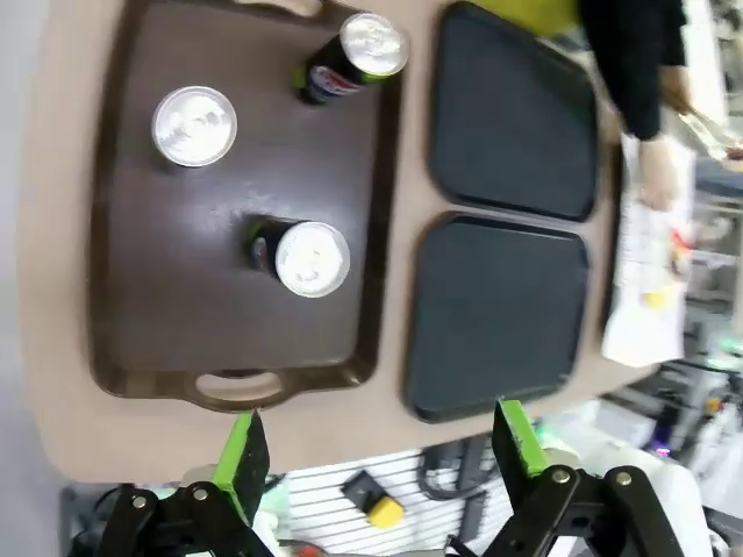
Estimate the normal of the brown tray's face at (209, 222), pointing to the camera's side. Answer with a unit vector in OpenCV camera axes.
[0.46, 0.17, -0.87]
